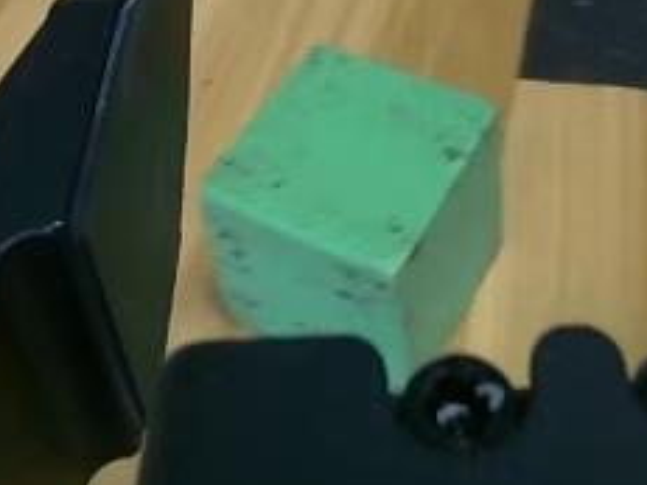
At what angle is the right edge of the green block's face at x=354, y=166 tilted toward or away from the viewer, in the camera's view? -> 5° toward the viewer.
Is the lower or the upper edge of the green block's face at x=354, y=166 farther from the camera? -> The upper edge.
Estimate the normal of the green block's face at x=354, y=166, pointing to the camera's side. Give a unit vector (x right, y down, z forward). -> [-0.08, -0.58, -0.81]
